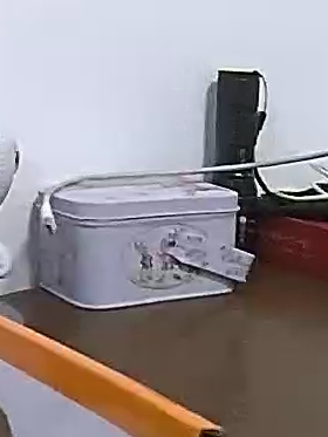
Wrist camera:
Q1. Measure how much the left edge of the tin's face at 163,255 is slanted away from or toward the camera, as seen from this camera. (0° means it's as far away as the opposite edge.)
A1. toward the camera by 29°

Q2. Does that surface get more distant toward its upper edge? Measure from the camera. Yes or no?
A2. no

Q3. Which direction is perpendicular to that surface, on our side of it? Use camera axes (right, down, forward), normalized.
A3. [0.48, 0.10, -0.87]

